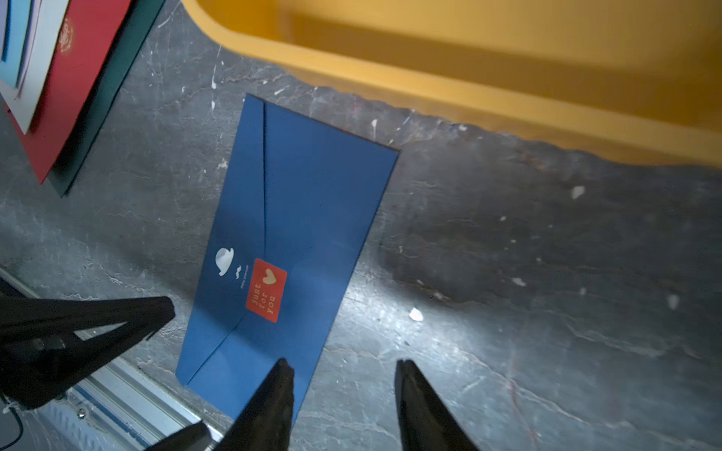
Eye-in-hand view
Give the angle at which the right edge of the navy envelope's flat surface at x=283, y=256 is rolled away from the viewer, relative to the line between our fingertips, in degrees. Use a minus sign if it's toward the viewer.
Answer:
-18
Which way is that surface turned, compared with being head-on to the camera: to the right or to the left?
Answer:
to the left
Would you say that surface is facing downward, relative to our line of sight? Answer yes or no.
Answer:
yes
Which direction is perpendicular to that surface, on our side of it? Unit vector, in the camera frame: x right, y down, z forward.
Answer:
(-0.26, 0.10, -0.96)
